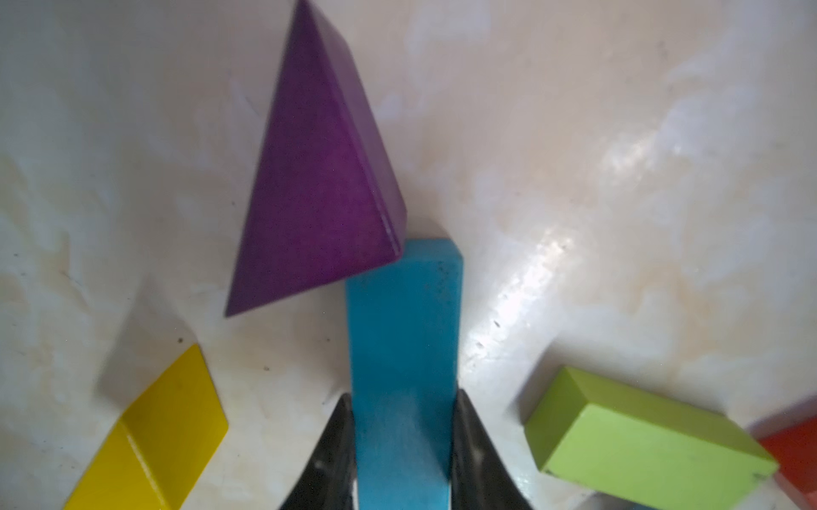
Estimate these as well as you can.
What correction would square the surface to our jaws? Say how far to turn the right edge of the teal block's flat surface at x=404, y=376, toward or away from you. Turn it toward me by 1 degree.
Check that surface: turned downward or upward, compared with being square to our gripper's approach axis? Up.
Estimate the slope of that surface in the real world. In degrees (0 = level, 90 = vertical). 7 degrees.
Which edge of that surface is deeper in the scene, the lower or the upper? Lower.
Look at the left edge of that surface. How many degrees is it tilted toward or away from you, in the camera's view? Toward by 1 degree.
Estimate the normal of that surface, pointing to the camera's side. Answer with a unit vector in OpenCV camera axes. x=0.03, y=0.29, z=-0.96
